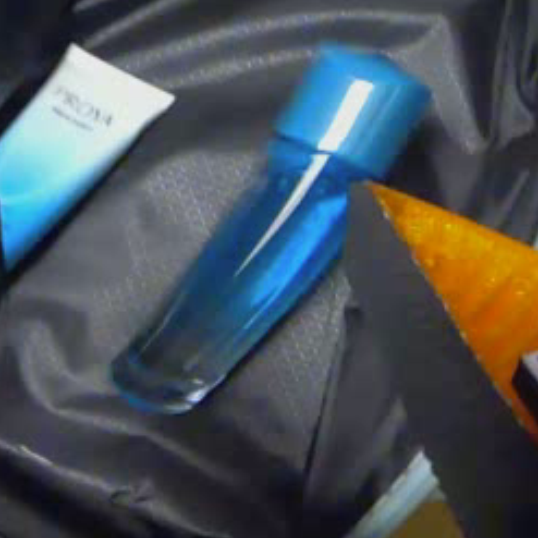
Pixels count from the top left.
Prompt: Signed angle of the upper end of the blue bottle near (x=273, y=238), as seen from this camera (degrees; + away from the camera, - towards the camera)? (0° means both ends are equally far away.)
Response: -15

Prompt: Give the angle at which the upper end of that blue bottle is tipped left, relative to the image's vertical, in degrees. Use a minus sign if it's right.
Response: -36

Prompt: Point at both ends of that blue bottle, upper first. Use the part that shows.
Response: (x=388, y=59) and (x=140, y=405)

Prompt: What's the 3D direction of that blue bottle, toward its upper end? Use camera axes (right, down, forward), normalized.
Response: x=0.50, y=-0.83, z=-0.27

